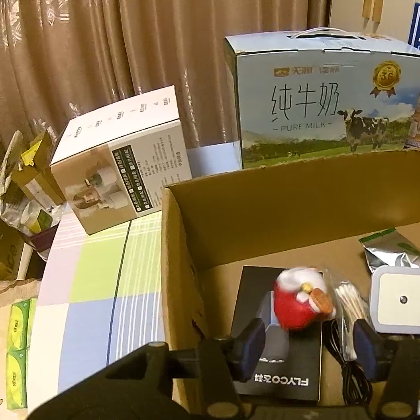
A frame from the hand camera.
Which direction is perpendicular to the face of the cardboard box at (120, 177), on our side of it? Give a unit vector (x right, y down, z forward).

x=0.20, y=0.65, z=-0.73

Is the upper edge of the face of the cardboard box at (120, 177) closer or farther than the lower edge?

closer

